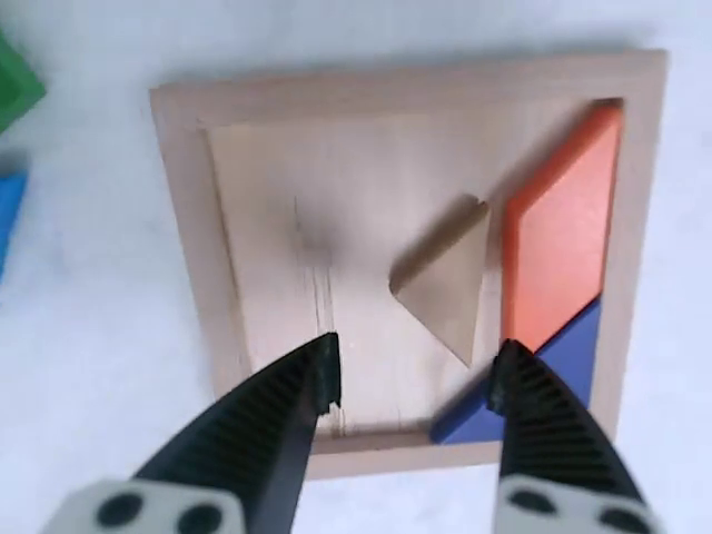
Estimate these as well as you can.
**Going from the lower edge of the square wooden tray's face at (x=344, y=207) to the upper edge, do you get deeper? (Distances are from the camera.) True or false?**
false

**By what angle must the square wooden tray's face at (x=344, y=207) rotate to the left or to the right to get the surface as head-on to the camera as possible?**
turn it 2° to the left

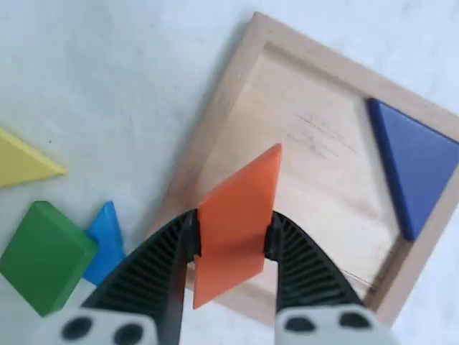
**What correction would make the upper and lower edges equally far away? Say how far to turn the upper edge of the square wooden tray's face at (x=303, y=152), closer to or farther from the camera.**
turn it 1° farther from the camera

